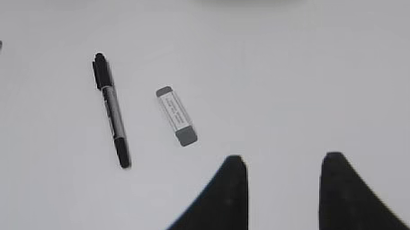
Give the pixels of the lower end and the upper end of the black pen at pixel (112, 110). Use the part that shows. (127, 167) and (98, 53)
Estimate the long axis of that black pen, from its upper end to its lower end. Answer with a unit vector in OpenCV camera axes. (0.30, 0.74, -0.60)
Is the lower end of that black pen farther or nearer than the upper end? Nearer
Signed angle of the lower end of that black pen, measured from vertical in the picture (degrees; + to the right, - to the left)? 14
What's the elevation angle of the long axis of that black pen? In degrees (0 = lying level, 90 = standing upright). 1°
